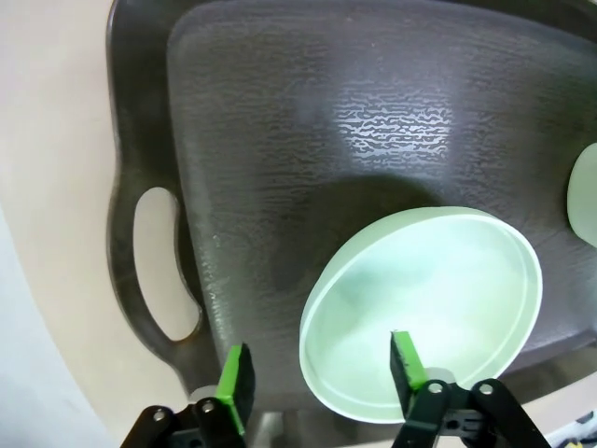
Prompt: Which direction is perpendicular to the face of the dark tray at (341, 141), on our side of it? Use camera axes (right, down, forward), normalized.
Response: x=0.02, y=0.35, z=-0.94

